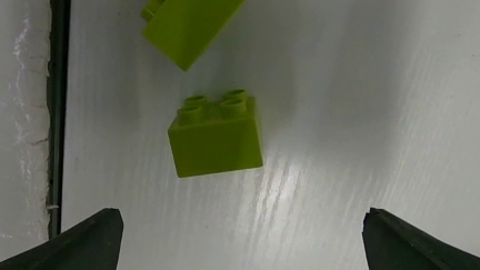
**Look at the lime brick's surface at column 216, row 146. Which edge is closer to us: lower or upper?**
upper

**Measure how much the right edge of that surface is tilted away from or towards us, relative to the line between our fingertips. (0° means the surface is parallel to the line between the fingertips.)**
1° towards

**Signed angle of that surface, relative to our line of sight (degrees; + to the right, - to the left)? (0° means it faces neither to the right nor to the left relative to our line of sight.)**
-5

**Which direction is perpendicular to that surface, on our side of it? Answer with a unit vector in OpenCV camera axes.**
[-0.03, 0.31, -0.95]

